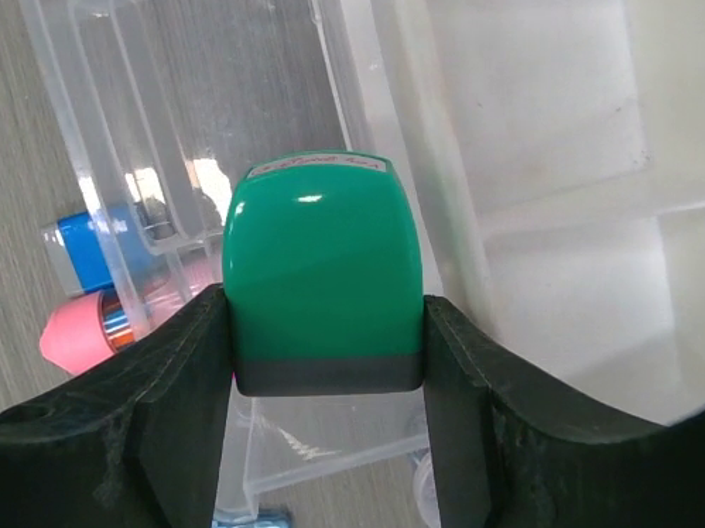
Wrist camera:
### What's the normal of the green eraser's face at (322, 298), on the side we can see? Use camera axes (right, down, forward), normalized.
(0.02, 0.26, -0.97)

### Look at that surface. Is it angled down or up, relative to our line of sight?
down

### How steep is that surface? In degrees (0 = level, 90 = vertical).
5 degrees

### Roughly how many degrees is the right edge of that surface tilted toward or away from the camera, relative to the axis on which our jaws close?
0 degrees

